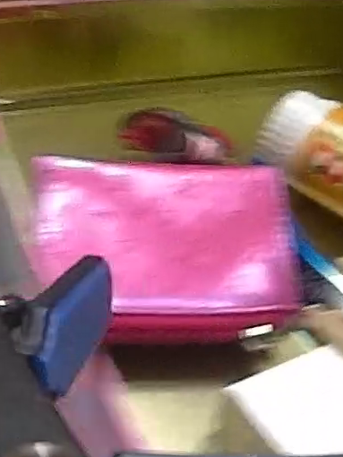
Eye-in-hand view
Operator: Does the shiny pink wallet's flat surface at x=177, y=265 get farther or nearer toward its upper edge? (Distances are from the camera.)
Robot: farther
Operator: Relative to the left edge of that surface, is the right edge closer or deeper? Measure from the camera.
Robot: deeper
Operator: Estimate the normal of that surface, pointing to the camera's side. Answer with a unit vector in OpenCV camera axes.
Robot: x=0.15, y=-0.49, z=-0.86
